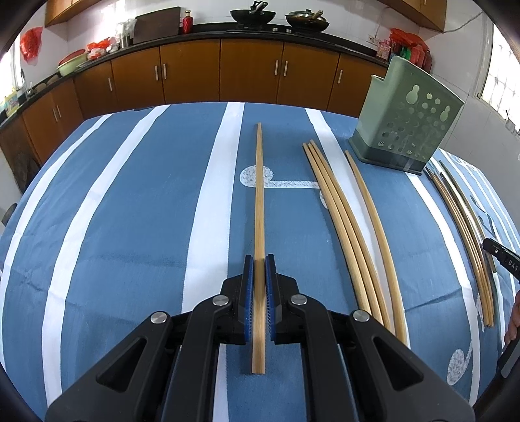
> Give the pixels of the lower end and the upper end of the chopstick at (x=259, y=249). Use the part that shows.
(x=259, y=374) and (x=259, y=122)
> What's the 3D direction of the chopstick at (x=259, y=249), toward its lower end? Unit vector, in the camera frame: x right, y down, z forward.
(0.00, 0.77, -0.63)
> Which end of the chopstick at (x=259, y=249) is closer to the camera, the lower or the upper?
Lower
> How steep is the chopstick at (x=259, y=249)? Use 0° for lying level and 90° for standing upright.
0 degrees
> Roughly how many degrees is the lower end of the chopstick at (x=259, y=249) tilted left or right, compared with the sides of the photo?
0 degrees
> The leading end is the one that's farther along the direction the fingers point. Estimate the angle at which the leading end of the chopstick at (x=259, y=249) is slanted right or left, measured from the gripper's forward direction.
0 degrees
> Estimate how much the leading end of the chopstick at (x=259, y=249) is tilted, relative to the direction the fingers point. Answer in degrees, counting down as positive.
-35
